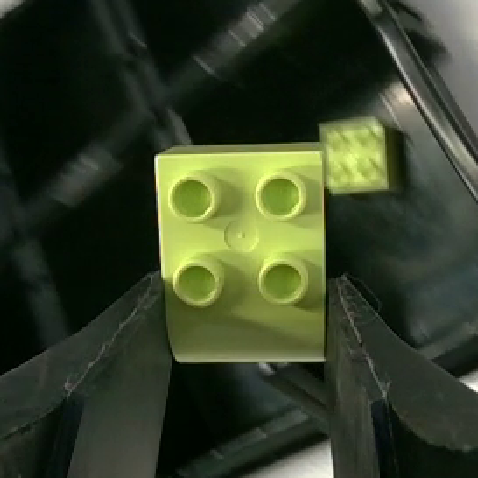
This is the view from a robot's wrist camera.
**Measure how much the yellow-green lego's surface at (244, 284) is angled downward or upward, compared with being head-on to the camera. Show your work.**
Normal (right, down, forward): (-0.07, 0.30, -0.95)
Result: downward by 21°

